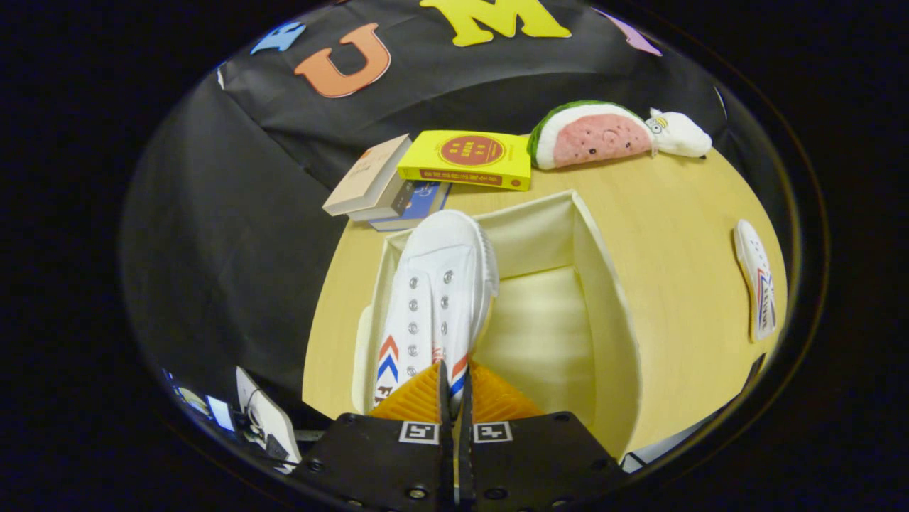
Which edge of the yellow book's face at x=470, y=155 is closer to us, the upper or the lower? the lower edge
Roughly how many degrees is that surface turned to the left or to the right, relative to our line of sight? 2° to the left
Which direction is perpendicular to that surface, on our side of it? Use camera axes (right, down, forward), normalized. [-0.08, -0.40, -0.91]
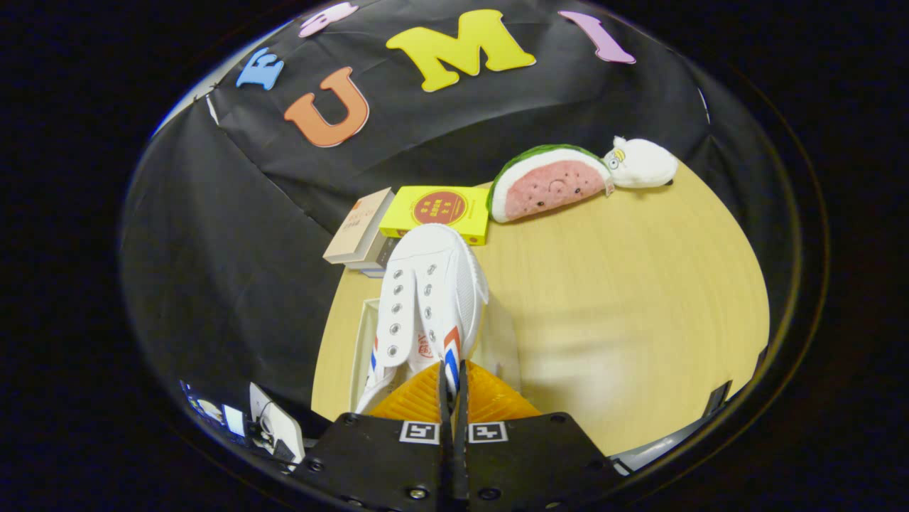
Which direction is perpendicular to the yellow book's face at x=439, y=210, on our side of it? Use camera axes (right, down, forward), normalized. [-0.12, -0.50, -0.86]
